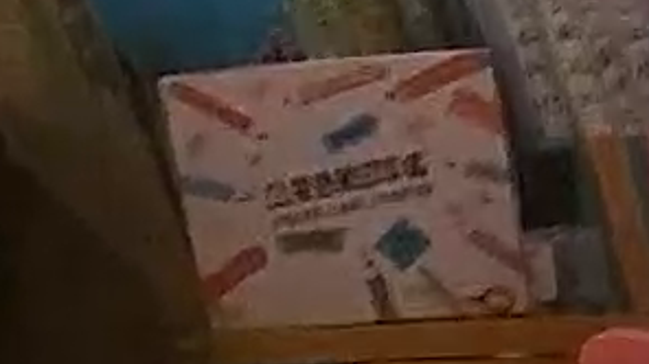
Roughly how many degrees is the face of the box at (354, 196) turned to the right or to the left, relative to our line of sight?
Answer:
Right by 5°.
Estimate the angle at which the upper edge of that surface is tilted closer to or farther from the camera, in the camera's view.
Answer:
Farther by 4°.
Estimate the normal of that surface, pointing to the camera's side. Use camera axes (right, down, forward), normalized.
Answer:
[0.08, -0.09, -0.99]
